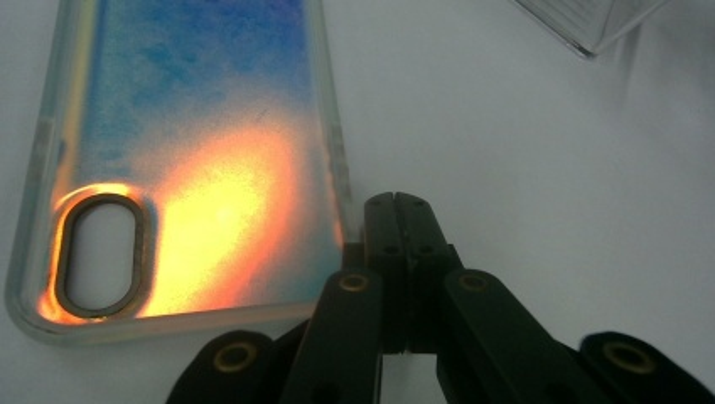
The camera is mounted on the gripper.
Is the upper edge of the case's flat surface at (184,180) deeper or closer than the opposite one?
deeper
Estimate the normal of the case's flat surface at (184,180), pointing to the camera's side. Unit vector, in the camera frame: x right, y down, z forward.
[0.33, -0.34, -0.88]
